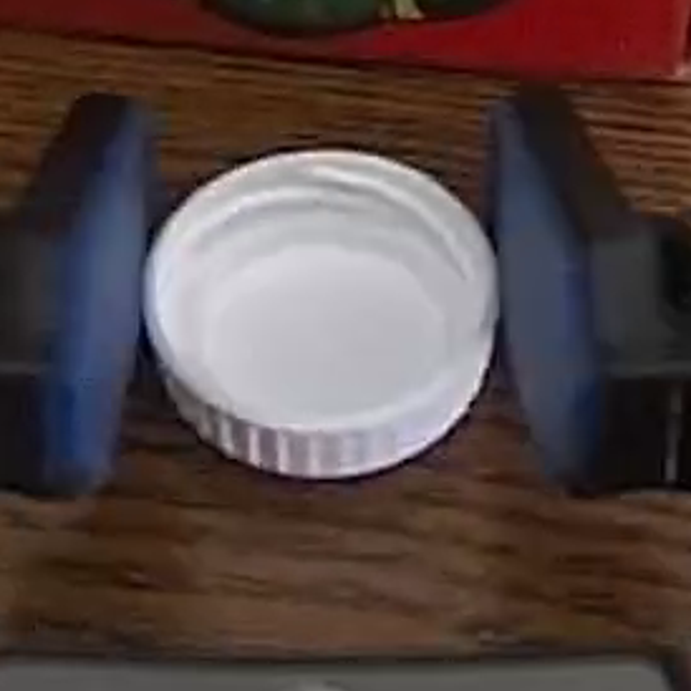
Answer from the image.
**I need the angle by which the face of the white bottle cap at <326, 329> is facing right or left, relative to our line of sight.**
right by 1°

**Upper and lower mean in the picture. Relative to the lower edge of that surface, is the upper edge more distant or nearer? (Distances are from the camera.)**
nearer

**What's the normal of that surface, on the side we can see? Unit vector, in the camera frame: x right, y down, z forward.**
[0.02, 0.19, -0.98]

